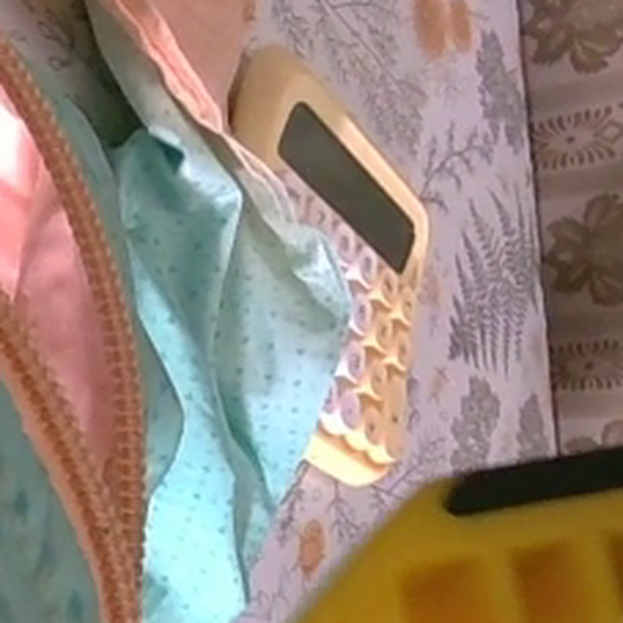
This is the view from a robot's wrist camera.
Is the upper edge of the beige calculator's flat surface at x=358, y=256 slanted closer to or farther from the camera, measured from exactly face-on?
Farther.

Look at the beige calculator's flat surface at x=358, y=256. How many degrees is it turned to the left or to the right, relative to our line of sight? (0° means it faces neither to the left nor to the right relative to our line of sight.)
64 degrees right.

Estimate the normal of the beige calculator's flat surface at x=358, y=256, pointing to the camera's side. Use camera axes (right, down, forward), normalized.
(0.87, -0.09, -0.48)

